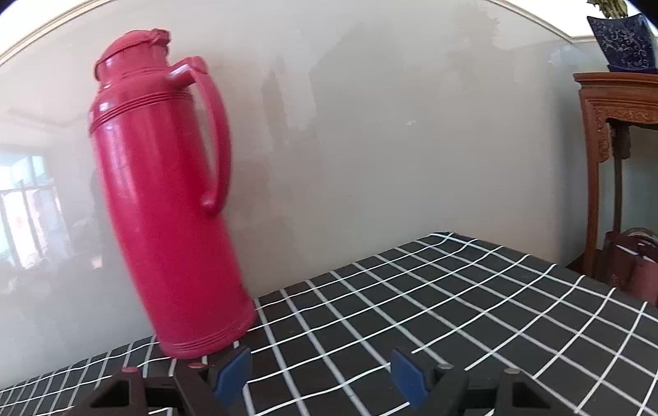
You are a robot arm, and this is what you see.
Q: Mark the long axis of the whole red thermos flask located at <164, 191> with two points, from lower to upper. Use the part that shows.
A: <211, 352> and <147, 27>
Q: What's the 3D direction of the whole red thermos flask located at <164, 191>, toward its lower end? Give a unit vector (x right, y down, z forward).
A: [0.15, 0.98, 0.12]
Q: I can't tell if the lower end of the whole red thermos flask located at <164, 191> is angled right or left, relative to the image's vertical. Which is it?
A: Right.
